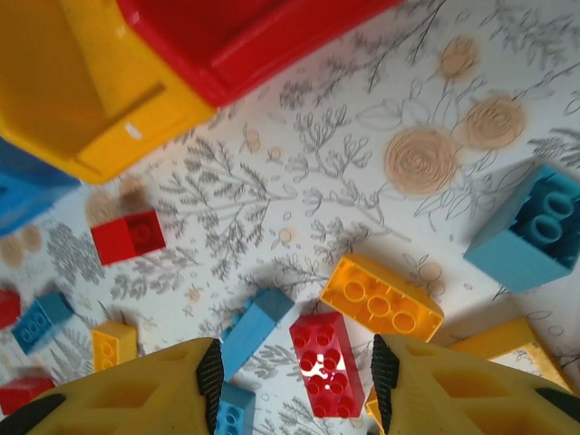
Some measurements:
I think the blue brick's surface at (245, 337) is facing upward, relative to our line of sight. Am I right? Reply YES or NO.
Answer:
NO
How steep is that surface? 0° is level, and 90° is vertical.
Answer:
5°
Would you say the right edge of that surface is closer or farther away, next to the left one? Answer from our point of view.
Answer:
Closer
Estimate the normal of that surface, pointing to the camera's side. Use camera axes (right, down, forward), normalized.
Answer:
[-0.32, 0.21, -0.93]
